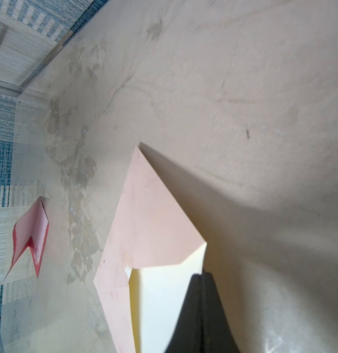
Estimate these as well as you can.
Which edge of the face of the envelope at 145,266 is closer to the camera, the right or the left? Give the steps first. Normal (right, down, forward): x=-0.78, y=-0.03, z=-0.63
Result: Right.
